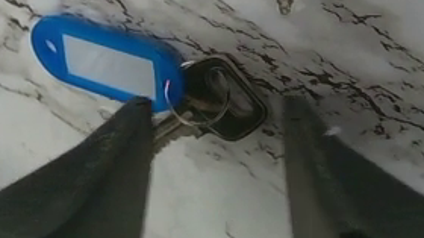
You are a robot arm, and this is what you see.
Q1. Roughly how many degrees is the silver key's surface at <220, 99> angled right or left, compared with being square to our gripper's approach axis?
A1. 21° left

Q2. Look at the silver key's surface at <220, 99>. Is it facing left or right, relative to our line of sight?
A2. left

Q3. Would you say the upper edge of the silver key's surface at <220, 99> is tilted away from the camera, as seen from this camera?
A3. no

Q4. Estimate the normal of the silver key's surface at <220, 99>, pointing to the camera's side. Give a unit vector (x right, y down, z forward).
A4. [-0.35, 0.50, -0.79]

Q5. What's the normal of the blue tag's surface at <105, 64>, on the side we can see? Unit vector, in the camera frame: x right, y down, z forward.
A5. [-0.43, 0.57, -0.70]

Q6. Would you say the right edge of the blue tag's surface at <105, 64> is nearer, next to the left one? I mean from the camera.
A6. yes

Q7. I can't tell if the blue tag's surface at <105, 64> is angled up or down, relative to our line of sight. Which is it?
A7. down

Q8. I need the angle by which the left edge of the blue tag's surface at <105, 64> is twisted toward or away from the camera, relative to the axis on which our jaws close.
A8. 23° away

